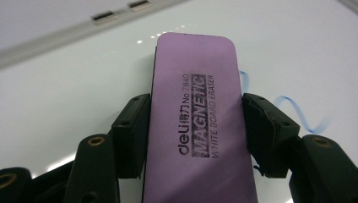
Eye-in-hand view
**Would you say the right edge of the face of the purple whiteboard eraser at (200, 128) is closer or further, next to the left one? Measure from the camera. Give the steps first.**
Normal (right, down, forward): (0.10, -0.39, -0.91)
Result: further

